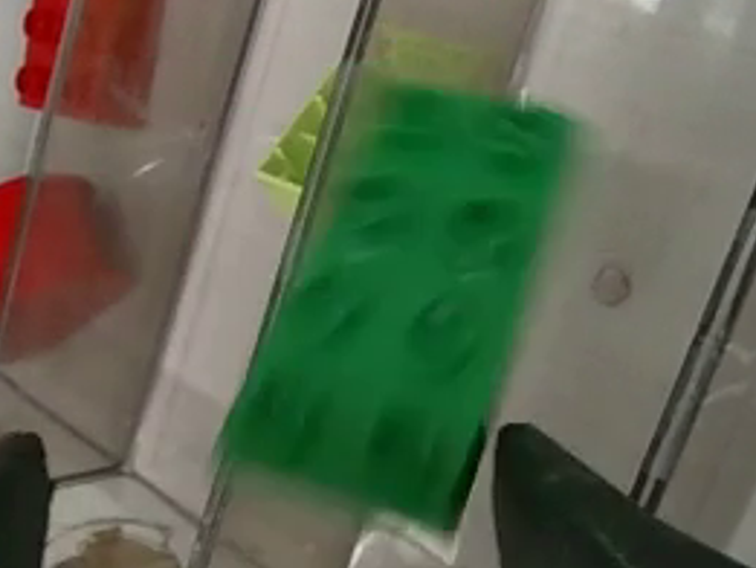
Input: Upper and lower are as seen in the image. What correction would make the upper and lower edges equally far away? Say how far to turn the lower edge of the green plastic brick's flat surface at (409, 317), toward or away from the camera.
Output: turn it away from the camera by 28°
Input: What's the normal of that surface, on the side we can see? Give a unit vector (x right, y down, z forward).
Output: x=-0.11, y=-0.49, z=-0.86
